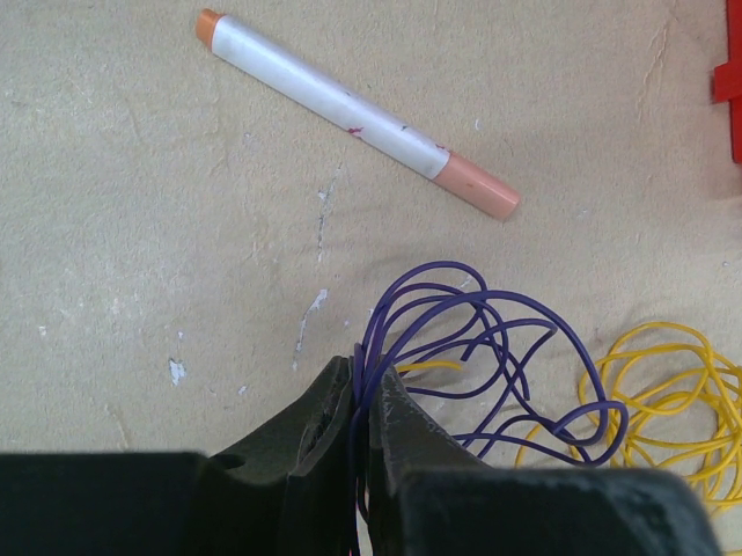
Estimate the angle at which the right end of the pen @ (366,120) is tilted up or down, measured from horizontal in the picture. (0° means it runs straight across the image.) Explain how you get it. Ends: right (513,210); left (198,18)
Result: 31° down
